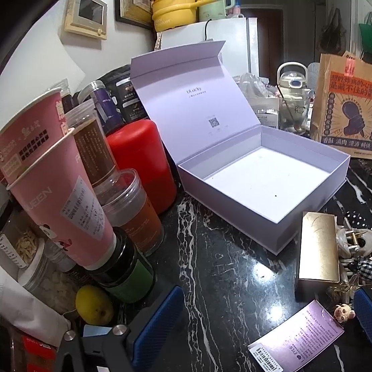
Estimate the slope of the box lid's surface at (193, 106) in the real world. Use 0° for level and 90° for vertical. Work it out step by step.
Normal (right, down, forward): [0.23, -0.21, -0.95]
Up: [-0.28, -0.79, -0.55]
Result: 51°
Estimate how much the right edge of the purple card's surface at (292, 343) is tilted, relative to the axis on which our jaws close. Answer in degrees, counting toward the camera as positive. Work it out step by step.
Normal (right, down, forward): [-0.27, -0.79, -0.55]
Line between the fingertips: [0.93, -0.03, -0.37]
Result: 1
